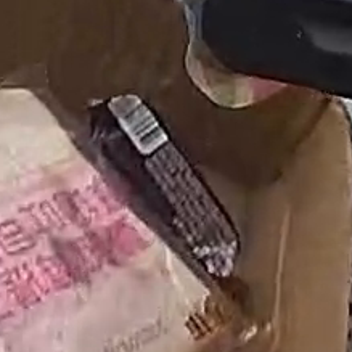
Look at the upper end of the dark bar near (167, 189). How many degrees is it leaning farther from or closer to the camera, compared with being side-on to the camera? farther from the camera by 2°
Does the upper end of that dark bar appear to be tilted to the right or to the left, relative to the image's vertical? to the left
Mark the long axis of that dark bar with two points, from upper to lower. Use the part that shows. (97, 100) and (235, 280)
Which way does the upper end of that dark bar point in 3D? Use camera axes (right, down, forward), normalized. [-0.63, -0.78, 0.04]
